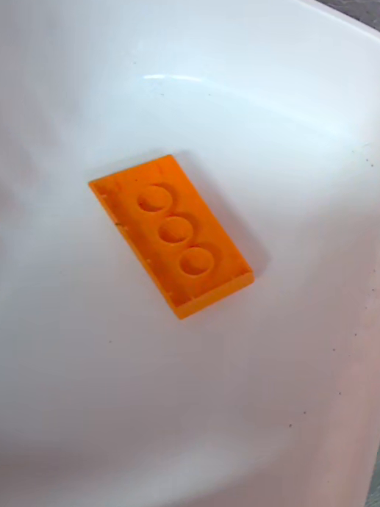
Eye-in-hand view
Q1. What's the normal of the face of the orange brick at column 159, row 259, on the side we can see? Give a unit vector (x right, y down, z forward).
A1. [-0.13, -0.45, -0.88]

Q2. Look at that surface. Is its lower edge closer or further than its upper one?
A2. closer

